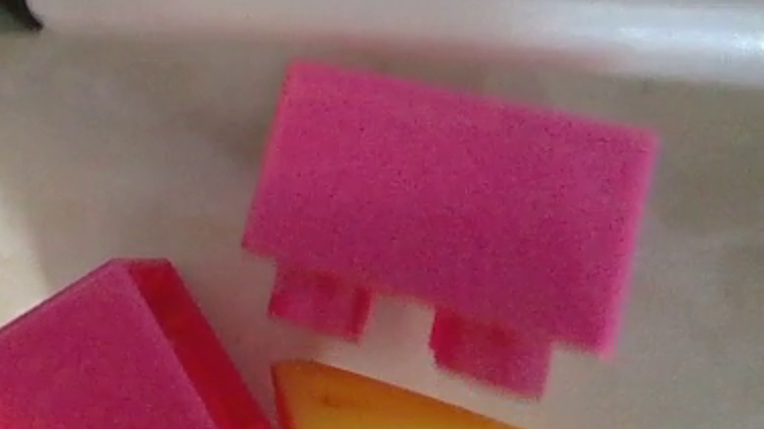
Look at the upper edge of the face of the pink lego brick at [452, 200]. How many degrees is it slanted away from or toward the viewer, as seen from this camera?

away from the viewer by 4°

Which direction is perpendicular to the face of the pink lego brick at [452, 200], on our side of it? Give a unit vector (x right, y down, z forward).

(-0.02, -0.06, -1.00)

